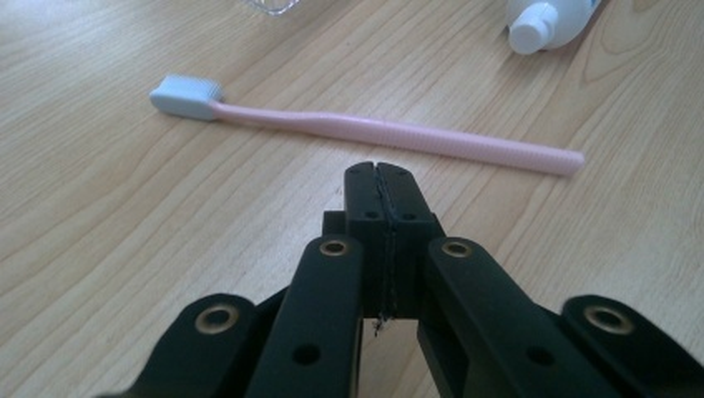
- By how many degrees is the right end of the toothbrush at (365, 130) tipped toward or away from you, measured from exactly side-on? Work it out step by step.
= Ends: right (582, 165); left (150, 97)
Axis, left to right (right, down, forward): [0.99, 0.16, -0.02]
Result: Toward by 1 degree
